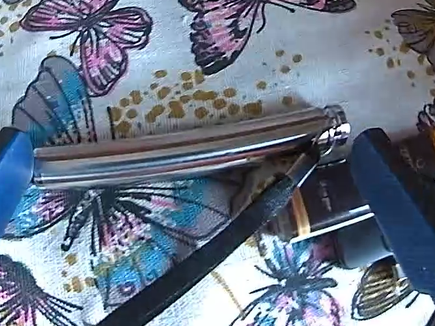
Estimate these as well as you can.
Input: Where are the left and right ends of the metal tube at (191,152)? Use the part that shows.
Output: (32,173) and (348,118)
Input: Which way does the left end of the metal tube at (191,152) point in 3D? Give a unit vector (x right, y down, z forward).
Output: x=-0.97, y=0.19, z=-0.15
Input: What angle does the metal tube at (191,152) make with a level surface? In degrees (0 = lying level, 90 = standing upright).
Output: 1°
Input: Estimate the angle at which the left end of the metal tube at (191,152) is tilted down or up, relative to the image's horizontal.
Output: 10° down
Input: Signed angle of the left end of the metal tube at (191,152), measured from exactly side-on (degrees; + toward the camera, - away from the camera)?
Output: 6
